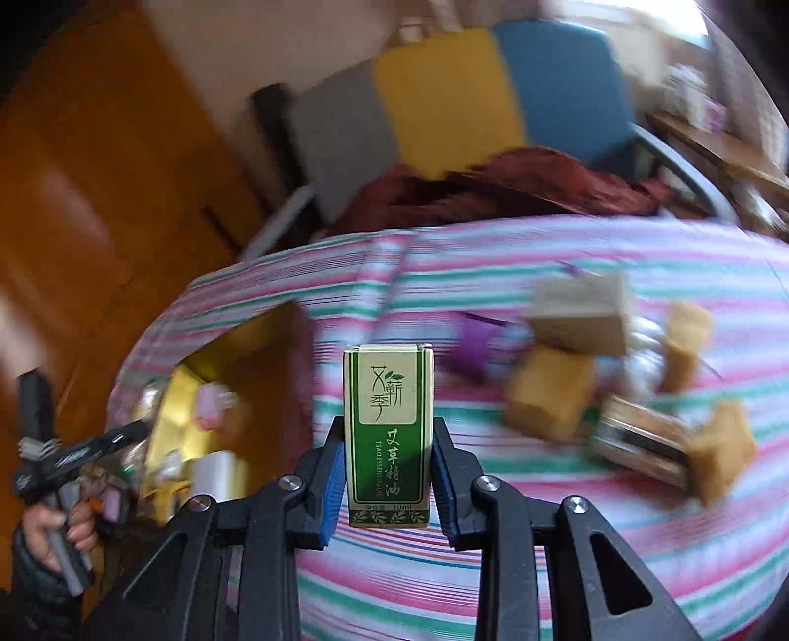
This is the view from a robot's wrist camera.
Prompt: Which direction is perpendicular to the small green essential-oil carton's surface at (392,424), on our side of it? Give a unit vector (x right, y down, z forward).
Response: x=-0.03, y=-0.11, z=-0.99

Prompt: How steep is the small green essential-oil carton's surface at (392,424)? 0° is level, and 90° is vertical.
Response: 42°

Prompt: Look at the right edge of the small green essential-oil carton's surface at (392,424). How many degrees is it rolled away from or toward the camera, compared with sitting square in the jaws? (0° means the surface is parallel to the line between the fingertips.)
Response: Toward by 3°

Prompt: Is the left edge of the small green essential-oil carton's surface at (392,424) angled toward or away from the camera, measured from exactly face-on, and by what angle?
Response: Away by 2°

